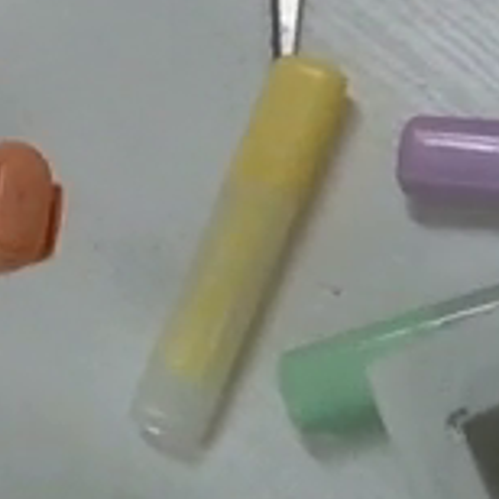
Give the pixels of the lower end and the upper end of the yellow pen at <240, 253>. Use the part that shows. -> <157, 448> and <322, 60>
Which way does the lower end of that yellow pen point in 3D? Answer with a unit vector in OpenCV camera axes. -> x=-0.39, y=0.92, z=-0.02
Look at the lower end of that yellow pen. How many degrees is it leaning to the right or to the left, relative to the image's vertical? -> Left by 23 degrees.
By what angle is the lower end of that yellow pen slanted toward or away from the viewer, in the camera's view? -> Toward by 1 degree.
